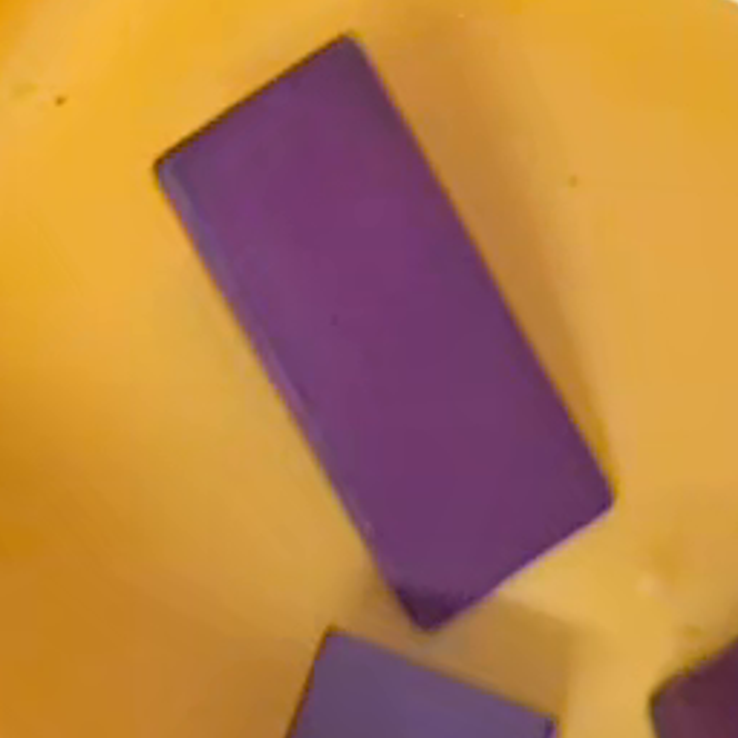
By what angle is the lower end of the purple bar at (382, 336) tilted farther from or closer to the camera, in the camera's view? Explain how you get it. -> Ends: lower (516, 576); upper (248, 95)
Axis, upper to lower (right, down, forward): (0.51, 0.86, -0.04)
Result: 3 deg closer.
